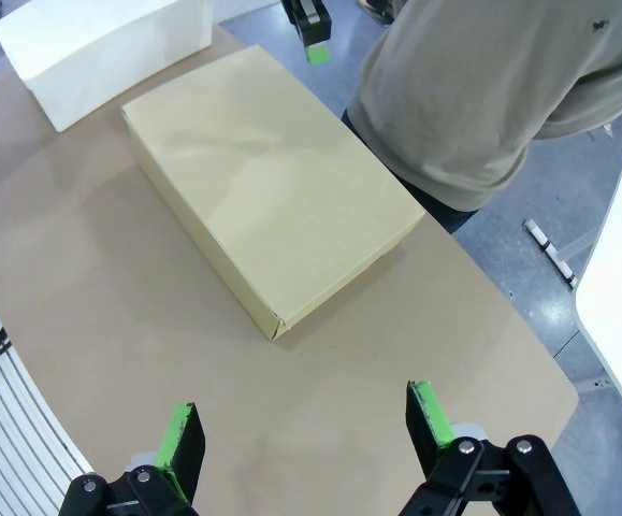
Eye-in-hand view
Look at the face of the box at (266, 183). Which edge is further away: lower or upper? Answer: upper
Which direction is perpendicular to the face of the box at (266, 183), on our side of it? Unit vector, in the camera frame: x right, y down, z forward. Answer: x=0.17, y=-0.35, z=-0.92
